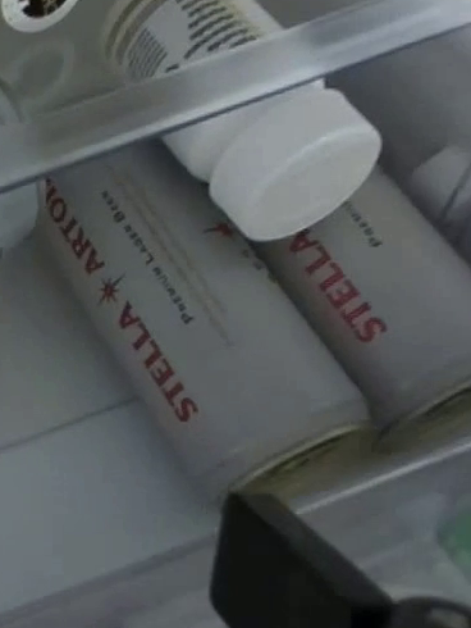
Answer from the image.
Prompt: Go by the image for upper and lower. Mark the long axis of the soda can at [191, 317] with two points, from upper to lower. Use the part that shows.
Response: [80, 153] and [308, 491]

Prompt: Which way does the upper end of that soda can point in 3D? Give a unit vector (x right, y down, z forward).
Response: [-0.52, -0.81, 0.28]

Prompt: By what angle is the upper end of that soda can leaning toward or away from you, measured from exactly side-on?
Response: away by 18 deg

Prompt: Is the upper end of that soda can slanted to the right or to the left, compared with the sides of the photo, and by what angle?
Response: left by 34 deg

